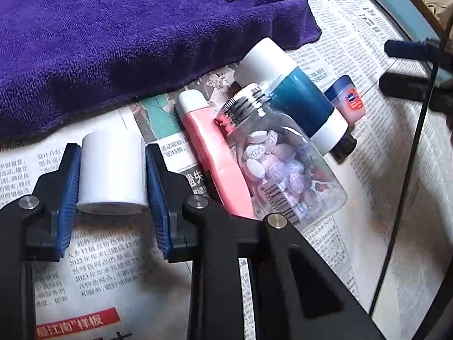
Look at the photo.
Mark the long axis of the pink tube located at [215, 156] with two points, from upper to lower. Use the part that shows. [183, 91] and [245, 222]
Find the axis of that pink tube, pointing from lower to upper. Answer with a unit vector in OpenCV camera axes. (-0.44, -0.89, 0.13)
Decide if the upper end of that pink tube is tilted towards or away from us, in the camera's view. away
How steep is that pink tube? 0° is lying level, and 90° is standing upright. 2°
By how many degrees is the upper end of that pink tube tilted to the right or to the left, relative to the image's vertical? left by 25°
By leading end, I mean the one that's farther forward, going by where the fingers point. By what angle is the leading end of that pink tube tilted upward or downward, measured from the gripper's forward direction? up by 38°
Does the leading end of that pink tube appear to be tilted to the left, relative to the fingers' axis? yes
